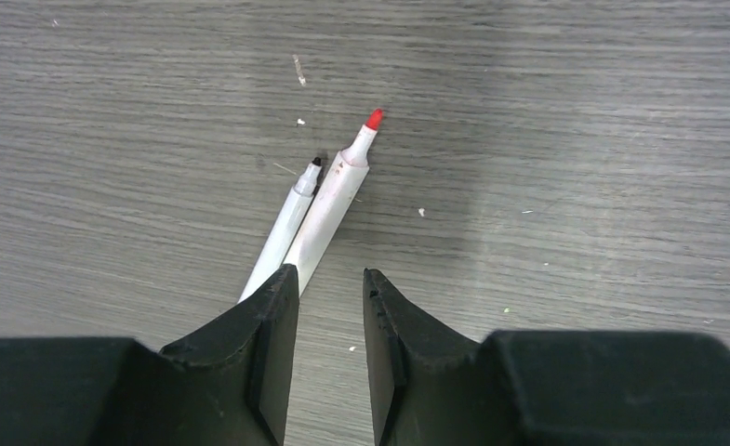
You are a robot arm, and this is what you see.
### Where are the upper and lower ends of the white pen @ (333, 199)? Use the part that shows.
(380, 110) and (287, 287)

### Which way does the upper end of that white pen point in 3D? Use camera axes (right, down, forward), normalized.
[0.46, -0.80, -0.38]

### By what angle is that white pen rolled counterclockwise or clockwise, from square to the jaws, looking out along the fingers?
clockwise by 27°

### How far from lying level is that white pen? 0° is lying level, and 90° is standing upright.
1°

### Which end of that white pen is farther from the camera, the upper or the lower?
lower

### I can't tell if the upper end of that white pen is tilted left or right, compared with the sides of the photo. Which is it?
right

